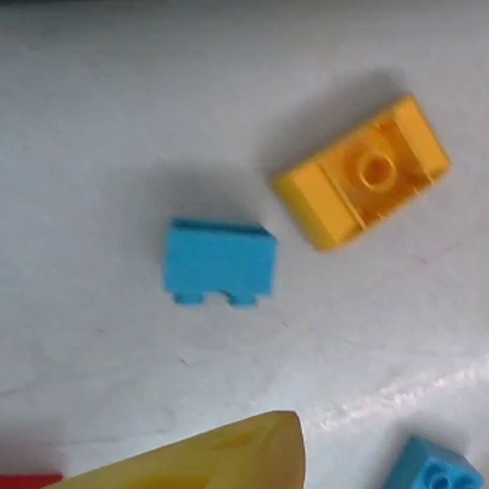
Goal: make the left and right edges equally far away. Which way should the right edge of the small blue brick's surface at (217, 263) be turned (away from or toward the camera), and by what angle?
Turn it 3 deg toward the camera.
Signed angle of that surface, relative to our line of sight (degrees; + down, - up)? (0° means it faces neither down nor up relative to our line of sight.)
11
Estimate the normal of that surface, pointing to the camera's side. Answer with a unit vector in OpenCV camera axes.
[0.09, 0.15, -0.98]
